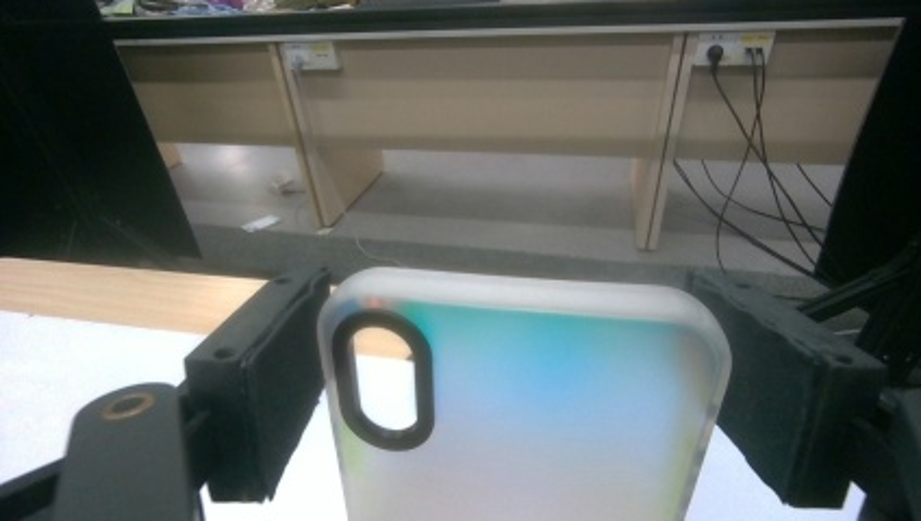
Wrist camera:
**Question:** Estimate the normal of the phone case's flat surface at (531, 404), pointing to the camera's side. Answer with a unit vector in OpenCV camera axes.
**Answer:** (-0.12, 0.36, -0.93)

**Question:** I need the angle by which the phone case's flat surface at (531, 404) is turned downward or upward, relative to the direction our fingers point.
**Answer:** Down by 4°

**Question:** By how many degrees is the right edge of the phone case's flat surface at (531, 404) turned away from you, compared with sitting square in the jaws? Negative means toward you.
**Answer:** -7

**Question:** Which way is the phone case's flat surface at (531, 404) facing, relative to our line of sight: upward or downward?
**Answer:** Down

